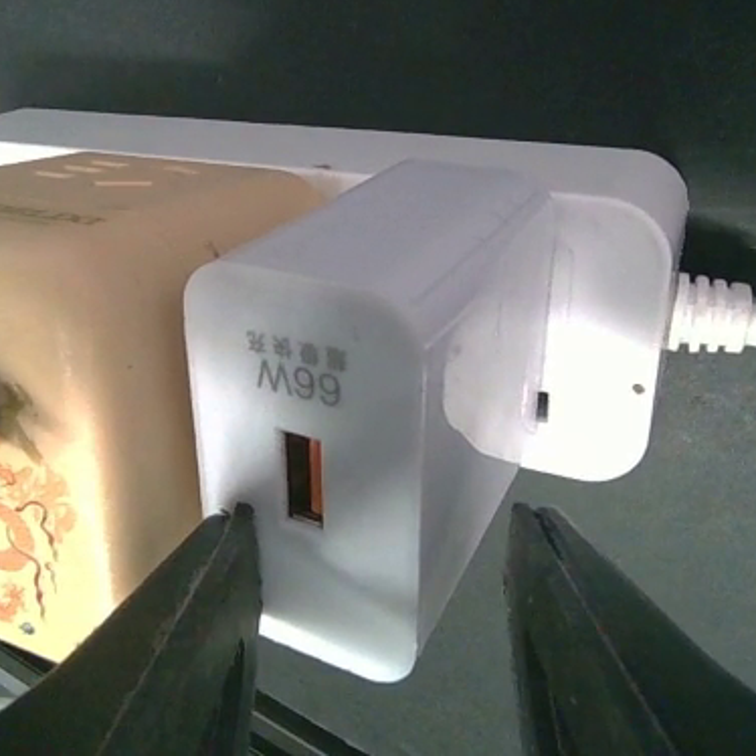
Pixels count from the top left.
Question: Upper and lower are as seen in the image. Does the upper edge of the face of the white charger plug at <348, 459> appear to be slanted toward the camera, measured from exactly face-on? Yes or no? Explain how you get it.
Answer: Normal (right, down, forward): [-0.41, 0.41, -0.82]
Result: Yes.

